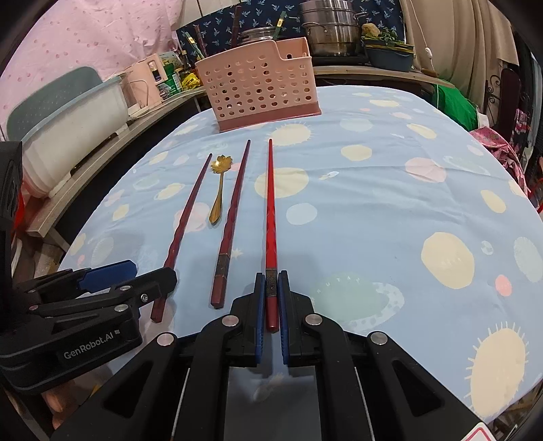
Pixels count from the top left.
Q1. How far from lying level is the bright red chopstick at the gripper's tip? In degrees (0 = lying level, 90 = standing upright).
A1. 2 degrees

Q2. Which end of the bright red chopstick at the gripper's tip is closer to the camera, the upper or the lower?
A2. Lower

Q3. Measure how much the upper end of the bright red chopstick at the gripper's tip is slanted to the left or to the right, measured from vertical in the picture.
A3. 0 degrees

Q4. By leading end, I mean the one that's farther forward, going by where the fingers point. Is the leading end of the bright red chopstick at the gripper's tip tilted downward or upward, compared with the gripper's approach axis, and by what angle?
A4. Up by 31 degrees

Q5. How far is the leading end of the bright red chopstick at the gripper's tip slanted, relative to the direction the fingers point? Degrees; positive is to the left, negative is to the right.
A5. 1

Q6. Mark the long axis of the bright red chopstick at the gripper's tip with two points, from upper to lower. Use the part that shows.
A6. [270, 138] and [271, 332]

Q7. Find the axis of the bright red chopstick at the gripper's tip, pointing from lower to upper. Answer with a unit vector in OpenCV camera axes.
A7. [-0.01, -0.69, 0.72]

